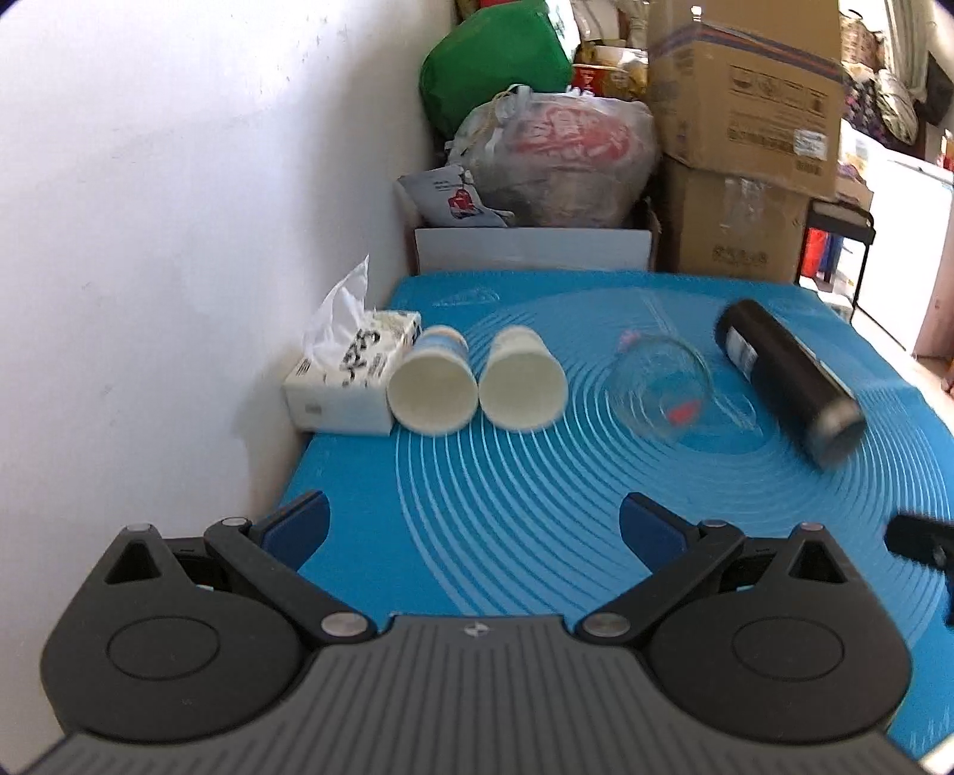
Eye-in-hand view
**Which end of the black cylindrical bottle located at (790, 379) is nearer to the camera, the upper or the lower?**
The lower end

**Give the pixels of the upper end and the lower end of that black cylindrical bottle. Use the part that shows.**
(722, 312) and (852, 452)

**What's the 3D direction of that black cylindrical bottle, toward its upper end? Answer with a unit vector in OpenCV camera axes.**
[-0.05, -0.57, 0.82]

